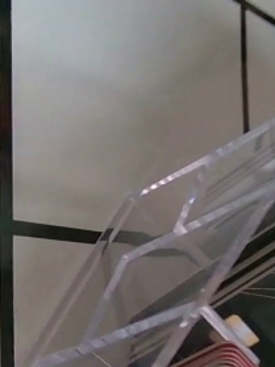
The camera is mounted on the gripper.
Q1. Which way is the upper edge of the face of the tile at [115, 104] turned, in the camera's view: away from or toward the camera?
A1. Away.

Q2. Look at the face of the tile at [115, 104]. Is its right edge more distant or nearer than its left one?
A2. More distant.

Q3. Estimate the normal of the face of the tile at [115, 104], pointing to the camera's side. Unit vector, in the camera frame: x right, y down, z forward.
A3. x=0.64, y=-0.22, z=-0.74

